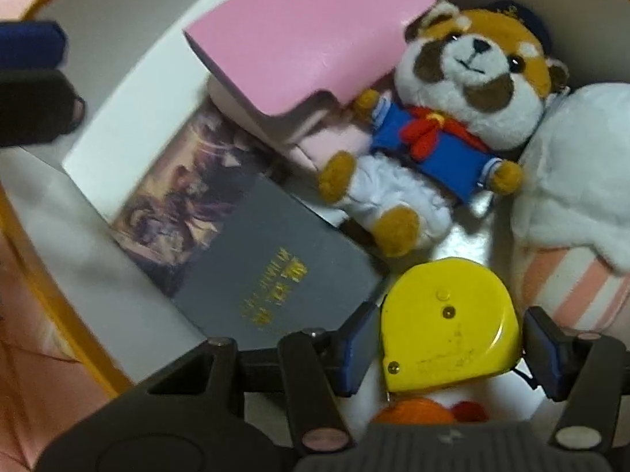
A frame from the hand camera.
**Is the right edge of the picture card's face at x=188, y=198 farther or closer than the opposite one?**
closer

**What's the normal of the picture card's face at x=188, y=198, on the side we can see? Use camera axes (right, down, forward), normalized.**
x=-0.16, y=-0.24, z=-0.96

